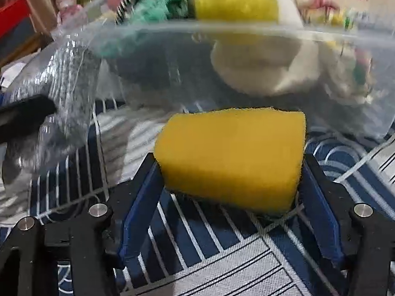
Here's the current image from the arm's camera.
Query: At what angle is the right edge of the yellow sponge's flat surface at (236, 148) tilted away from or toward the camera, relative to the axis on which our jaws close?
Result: 8° toward
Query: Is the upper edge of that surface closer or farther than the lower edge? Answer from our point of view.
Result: farther
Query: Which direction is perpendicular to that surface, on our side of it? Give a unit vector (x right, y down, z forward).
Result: x=-0.22, y=-0.55, z=-0.81
